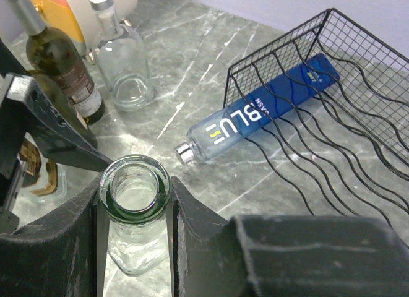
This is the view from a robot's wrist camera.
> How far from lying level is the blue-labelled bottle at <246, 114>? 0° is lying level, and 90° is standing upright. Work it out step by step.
Ends: left <178, 158>; right <330, 62>
Axis, right to left (right, down, forward): [-0.81, 0.52, -0.28]
Up: [0.03, -0.41, -0.91]
Result: 1°
